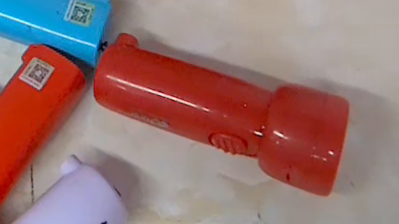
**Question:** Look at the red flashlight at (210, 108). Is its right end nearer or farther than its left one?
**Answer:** nearer

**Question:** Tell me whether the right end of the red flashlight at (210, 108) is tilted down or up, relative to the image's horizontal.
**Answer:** down

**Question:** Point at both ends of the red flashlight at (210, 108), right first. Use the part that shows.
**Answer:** (342, 154) and (96, 69)

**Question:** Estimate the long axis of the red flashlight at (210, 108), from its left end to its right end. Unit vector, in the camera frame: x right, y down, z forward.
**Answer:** (0.94, 0.29, -0.18)

